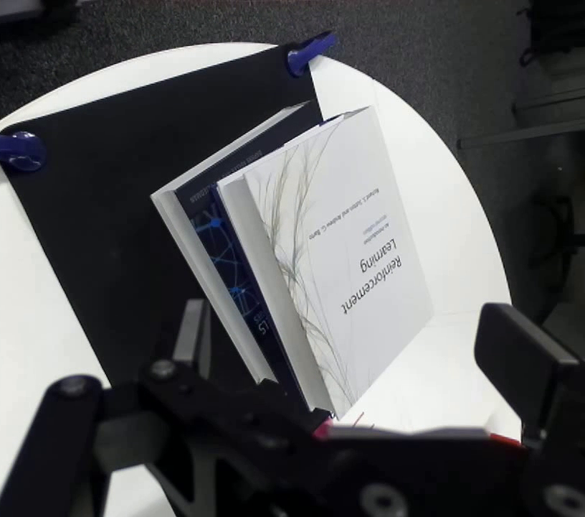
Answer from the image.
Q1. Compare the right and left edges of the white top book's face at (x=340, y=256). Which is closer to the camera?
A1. Left.

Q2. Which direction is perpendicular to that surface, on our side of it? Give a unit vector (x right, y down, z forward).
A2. x=0.70, y=-0.01, z=-0.71

